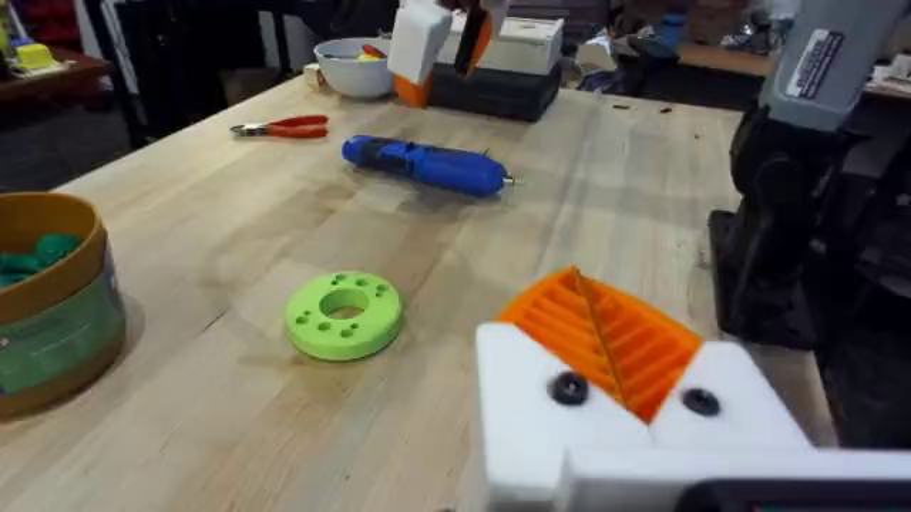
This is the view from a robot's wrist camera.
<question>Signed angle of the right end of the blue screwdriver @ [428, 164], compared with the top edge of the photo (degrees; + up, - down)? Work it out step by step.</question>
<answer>Ends: right [512, 184]; left [342, 145]
Result: -13</answer>
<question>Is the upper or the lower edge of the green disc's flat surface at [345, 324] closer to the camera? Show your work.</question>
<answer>Normal (right, down, forward): [0.03, -0.81, -0.59]
Result: lower</answer>
